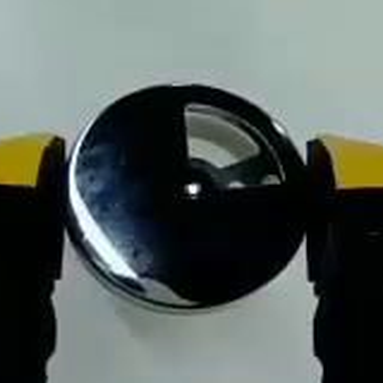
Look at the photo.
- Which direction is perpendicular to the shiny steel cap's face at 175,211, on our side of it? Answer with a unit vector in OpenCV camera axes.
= (0.12, -0.37, -0.92)
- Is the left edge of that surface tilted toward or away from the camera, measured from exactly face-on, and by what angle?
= 6° toward the camera
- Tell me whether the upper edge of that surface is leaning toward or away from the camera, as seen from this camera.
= away from the camera
